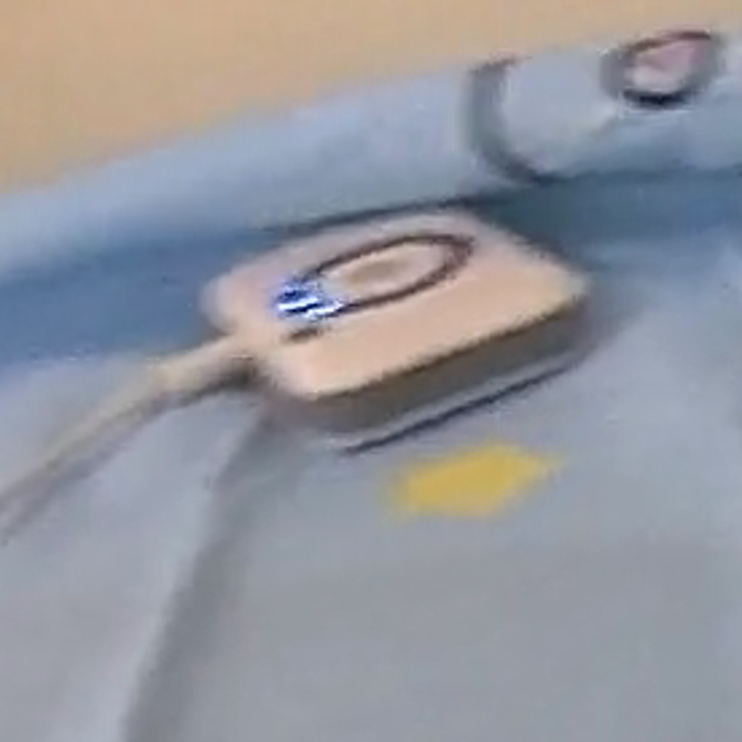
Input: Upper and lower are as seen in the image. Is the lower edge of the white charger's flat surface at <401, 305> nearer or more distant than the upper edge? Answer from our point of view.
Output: Nearer
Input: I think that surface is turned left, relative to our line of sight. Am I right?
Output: Yes
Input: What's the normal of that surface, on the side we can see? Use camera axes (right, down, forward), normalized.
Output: (-0.21, -0.88, -0.43)
